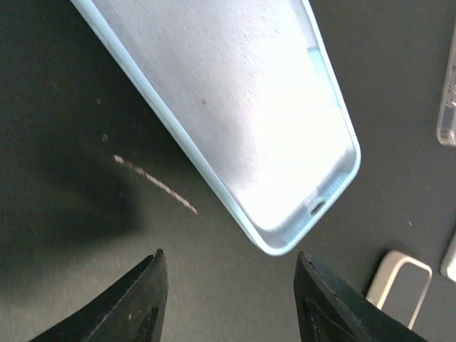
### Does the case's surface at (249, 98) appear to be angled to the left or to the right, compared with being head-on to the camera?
right

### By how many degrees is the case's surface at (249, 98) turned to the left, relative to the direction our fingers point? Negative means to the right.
-32

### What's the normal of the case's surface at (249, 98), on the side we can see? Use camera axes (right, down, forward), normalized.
[0.50, 0.19, -0.85]

